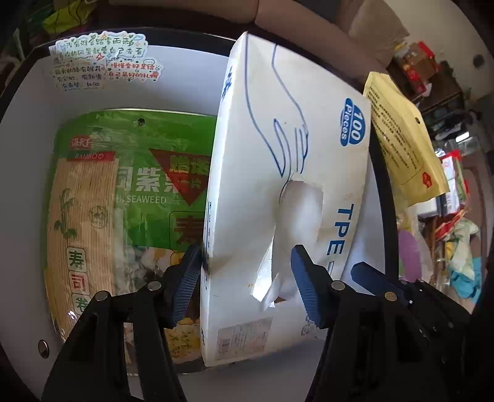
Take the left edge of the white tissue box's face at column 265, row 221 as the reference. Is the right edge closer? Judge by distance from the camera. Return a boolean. false
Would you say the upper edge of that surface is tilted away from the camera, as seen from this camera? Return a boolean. false
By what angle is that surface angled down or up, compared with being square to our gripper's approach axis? 7° up
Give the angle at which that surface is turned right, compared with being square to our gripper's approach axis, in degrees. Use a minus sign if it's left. 21
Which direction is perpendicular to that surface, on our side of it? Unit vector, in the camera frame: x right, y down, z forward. [0.37, 0.15, -0.91]
